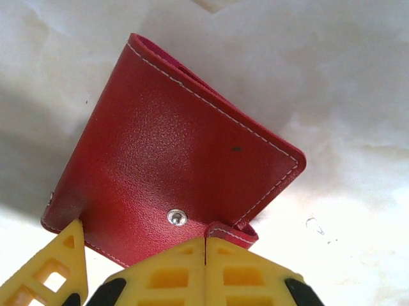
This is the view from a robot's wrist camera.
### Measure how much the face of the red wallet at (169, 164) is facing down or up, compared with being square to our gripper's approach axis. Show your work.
Normal (right, down, forward): (-0.14, 0.42, -0.90)
Fingers: (0.00, -0.42, 0.91)
Result: 0°

